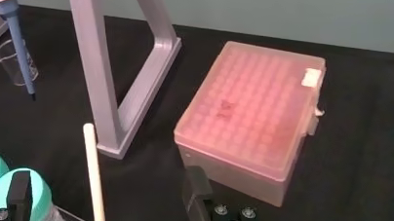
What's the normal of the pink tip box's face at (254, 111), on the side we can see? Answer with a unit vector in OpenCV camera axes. (-0.09, -0.60, -0.79)
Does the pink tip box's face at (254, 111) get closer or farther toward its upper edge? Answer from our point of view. farther
